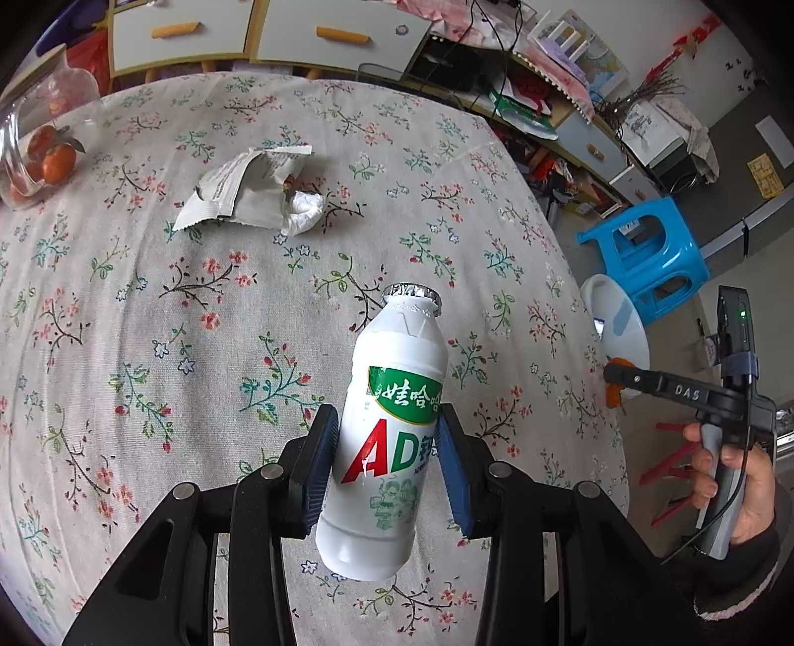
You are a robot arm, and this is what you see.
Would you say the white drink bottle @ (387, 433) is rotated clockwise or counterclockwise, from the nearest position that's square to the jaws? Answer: Clockwise.
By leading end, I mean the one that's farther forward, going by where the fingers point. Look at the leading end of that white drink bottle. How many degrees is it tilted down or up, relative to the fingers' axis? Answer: 63 degrees up.
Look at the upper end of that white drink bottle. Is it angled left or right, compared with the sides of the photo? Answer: Right.
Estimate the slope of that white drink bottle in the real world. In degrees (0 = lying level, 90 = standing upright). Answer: 12 degrees.
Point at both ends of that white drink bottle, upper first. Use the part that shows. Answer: (417, 284) and (354, 579)
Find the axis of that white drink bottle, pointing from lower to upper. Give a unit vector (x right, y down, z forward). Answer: x=0.20, y=-0.95, z=0.24
